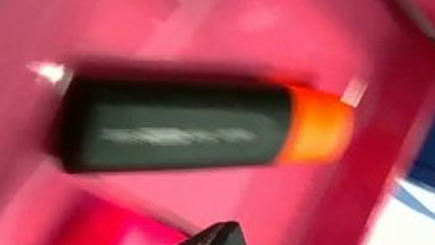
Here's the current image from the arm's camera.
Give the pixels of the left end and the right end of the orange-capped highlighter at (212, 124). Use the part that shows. (53, 118) and (353, 130)
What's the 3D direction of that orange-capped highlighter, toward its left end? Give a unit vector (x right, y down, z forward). (-0.71, -0.03, -0.71)
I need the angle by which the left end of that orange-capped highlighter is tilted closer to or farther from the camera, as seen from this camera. Closer by 47°.
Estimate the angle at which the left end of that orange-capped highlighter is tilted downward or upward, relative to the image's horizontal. Up by 2°.
